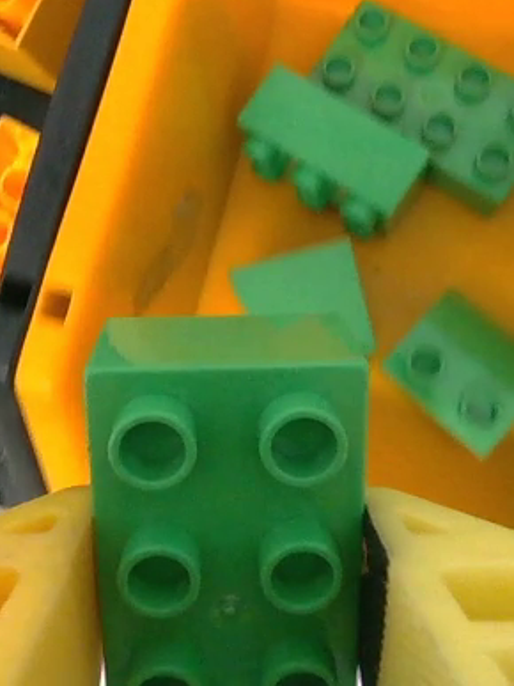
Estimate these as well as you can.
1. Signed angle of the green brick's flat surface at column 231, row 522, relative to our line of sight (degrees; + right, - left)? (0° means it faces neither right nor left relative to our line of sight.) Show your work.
Normal (right, down, forward): [0.06, 0.26, -0.96]
Result: 1
